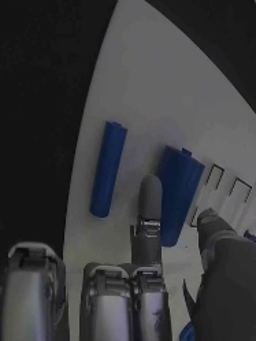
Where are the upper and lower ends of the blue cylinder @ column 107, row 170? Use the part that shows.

column 118, row 123 and column 98, row 217

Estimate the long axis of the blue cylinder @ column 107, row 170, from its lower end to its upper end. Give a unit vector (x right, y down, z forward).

(0.29, -0.94, -0.20)

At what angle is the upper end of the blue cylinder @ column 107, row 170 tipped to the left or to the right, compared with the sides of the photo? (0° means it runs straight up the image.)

right by 12°

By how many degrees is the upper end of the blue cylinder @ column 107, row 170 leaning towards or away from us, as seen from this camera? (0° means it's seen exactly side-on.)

towards by 14°

